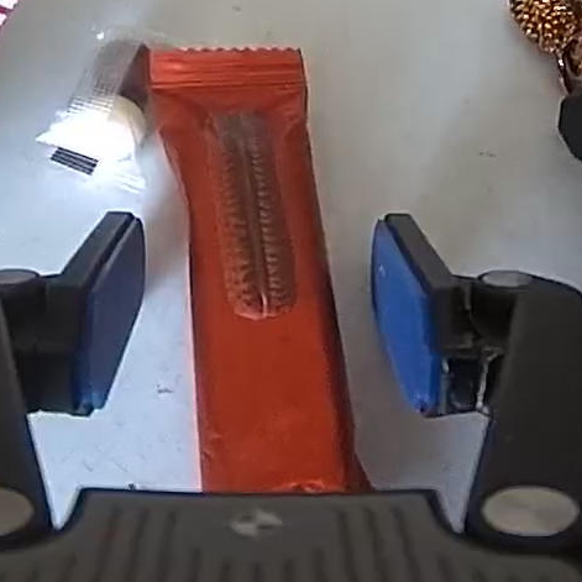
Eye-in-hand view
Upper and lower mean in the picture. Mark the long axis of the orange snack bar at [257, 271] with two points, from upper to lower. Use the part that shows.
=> [228, 40] and [287, 500]
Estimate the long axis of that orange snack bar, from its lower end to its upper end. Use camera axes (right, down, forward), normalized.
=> (-0.13, -0.85, 0.51)
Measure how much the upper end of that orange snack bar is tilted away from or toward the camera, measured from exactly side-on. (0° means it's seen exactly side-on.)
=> 34 degrees away from the camera
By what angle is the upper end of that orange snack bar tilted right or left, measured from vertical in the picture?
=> 7 degrees left
